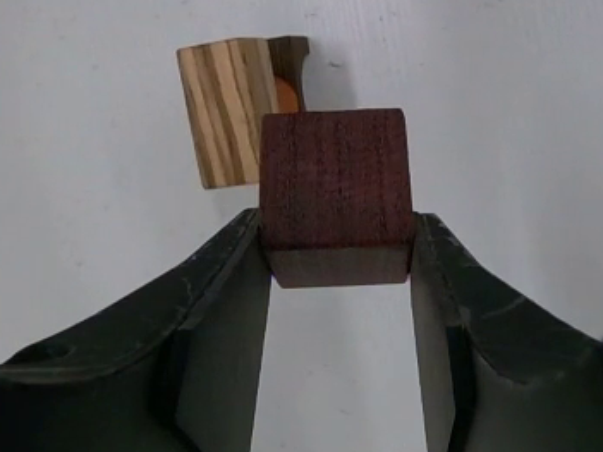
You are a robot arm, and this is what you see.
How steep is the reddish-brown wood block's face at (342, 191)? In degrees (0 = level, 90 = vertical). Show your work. Normal (right, down, forward): x=-0.10, y=-0.27, z=-0.96
Up: x=-0.31, y=0.25, z=-0.92
Result: 33 degrees.
